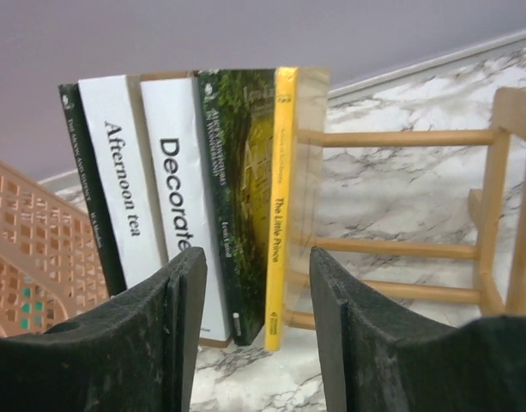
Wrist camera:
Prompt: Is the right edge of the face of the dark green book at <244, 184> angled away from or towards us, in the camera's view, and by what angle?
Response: Away by 62 degrees

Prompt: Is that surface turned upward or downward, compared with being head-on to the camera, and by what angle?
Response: Down by 4 degrees

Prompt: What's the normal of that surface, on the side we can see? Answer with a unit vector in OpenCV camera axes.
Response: x=0.90, y=0.06, z=-0.43

